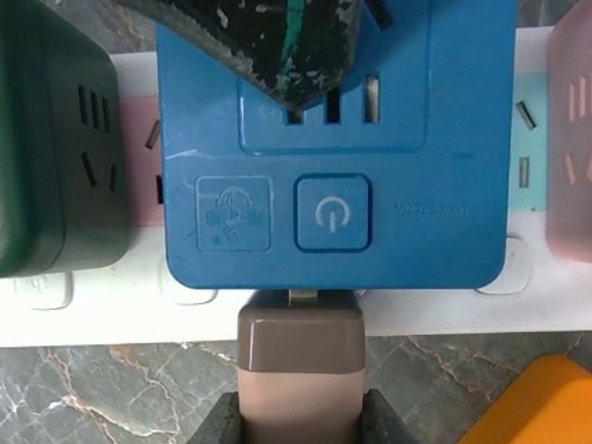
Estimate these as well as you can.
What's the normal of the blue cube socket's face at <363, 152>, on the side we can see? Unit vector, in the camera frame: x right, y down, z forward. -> x=-0.08, y=0.00, z=-1.00
